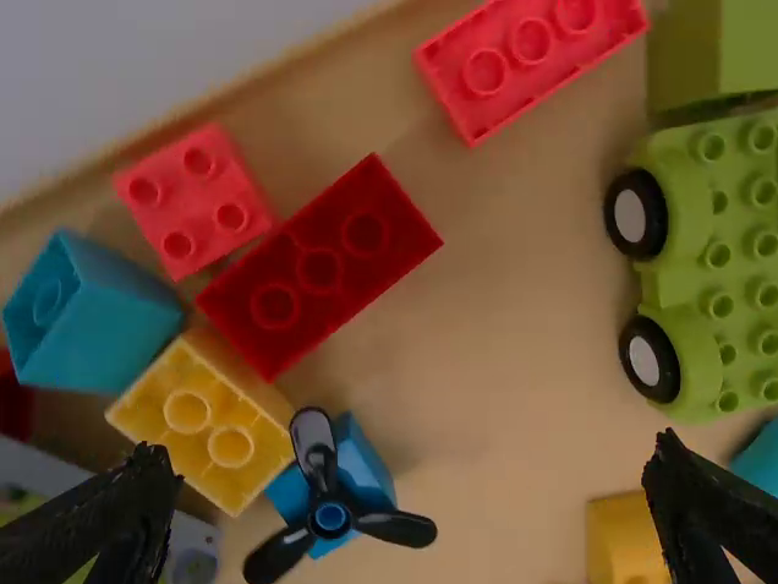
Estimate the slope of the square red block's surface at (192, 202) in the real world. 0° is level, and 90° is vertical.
0°

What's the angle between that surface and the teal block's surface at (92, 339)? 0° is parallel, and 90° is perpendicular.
44°

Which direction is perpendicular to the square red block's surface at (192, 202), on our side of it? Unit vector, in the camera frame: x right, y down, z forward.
x=0.07, y=0.16, z=-0.98

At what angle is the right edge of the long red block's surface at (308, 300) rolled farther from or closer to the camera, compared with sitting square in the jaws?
4° farther

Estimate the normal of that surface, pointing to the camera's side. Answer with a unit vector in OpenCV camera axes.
x=0.05, y=0.14, z=-0.99

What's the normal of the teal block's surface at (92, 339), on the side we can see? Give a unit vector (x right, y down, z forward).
x=0.54, y=0.59, z=-0.60

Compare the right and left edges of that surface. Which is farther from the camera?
right

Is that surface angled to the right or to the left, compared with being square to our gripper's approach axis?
right

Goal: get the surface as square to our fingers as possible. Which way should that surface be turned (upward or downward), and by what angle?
turn it 20° up

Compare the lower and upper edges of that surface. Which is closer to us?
upper

